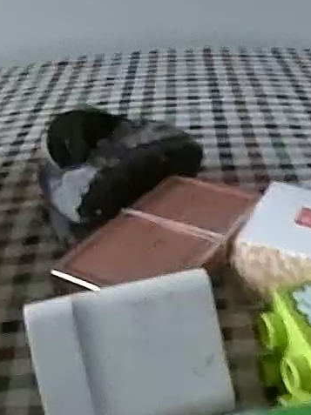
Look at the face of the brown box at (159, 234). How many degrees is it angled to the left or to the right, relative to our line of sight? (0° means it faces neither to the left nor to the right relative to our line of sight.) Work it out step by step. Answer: Normal (right, down, forward): x=-0.08, y=-0.86, z=-0.51
Result: To the left by 8 degrees
